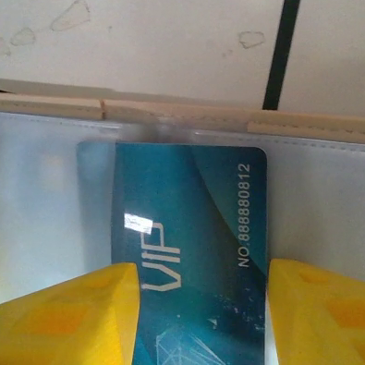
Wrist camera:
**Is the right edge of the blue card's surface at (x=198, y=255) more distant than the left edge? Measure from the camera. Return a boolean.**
False

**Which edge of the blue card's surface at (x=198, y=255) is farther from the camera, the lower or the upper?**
Lower

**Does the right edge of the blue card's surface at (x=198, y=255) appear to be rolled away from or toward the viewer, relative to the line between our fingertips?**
Toward

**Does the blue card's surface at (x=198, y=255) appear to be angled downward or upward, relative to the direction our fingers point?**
Up

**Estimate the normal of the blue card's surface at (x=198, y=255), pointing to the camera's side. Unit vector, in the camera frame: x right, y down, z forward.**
(-0.33, 0.23, -0.91)

